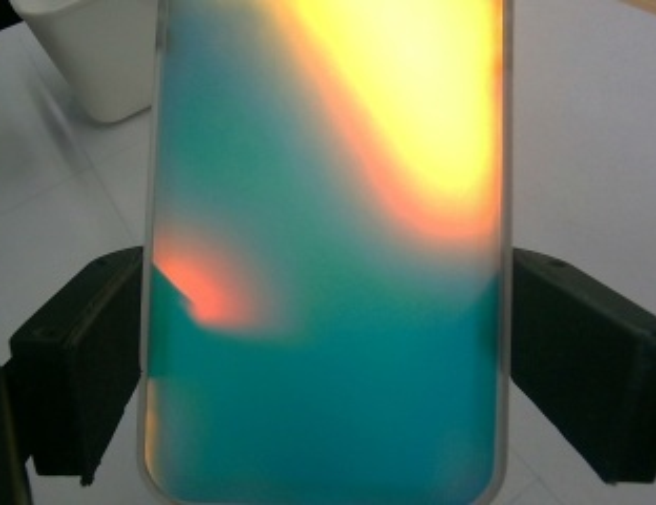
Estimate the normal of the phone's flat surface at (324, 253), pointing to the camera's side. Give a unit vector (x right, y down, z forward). (0.11, -0.03, -0.99)
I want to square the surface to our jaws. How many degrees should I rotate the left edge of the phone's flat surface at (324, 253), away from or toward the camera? 0°
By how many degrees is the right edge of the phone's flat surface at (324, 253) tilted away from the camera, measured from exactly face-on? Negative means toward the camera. 6
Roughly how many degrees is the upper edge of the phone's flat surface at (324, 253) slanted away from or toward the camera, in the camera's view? away by 2°
